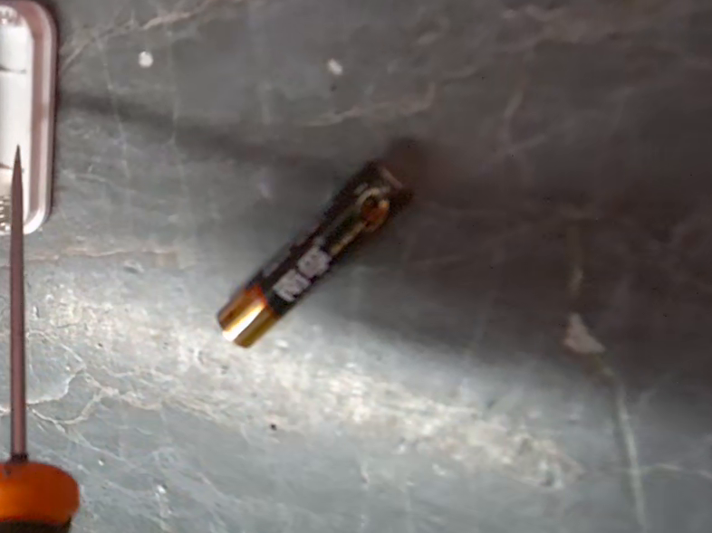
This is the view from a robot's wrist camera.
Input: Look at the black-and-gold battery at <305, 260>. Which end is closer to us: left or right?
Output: the right end
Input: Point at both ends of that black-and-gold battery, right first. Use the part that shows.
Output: <397, 175> and <225, 335>
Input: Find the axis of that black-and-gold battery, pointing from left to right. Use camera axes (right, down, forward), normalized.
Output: [0.70, -0.65, -0.28]
